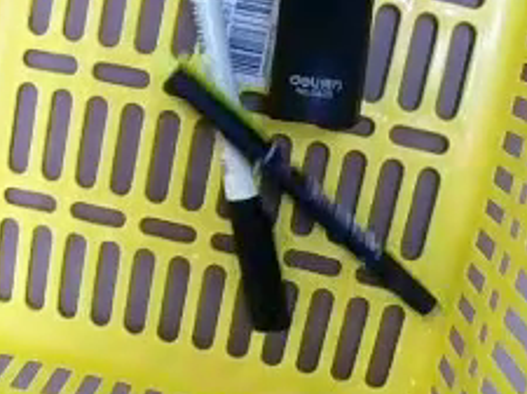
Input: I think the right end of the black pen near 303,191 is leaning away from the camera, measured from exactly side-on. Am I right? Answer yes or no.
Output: yes
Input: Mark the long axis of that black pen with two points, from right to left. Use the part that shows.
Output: 431,311 and 173,73
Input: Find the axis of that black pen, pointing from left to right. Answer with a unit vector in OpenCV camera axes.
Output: x=0.73, y=0.66, z=0.14
